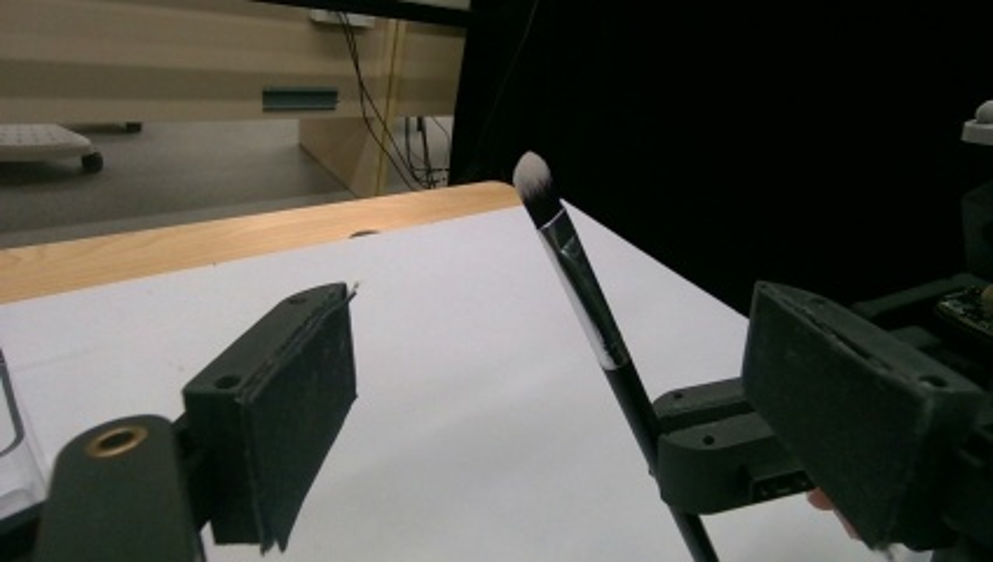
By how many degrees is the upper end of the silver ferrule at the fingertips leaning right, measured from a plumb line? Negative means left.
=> -40
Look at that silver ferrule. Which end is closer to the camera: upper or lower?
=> Upper
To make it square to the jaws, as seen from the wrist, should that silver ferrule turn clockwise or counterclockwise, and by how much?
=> Turn it 26° clockwise
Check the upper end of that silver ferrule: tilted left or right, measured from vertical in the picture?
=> Left
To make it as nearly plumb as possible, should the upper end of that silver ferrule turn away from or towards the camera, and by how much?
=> Turn it 8° away from the camera
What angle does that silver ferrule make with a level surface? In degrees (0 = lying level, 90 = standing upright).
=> 50°
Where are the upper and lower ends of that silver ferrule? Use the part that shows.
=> column 549, row 216 and column 619, row 367
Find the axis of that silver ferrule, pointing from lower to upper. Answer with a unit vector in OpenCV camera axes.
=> x=-0.44, y=-0.81, z=-0.39
